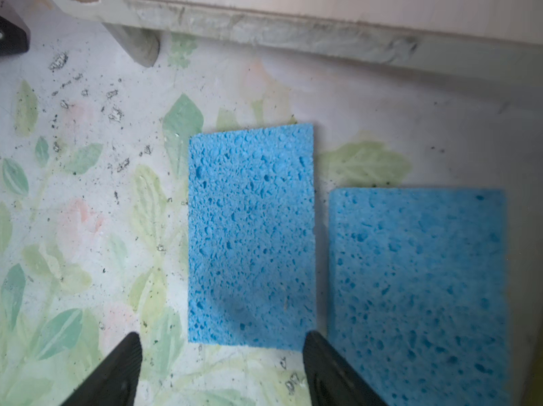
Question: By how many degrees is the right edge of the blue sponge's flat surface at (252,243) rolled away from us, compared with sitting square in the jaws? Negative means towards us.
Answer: -12

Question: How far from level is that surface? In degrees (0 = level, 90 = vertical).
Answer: 0 deg

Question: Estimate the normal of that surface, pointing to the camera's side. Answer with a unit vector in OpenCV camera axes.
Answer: x=0.00, y=-0.09, z=-1.00

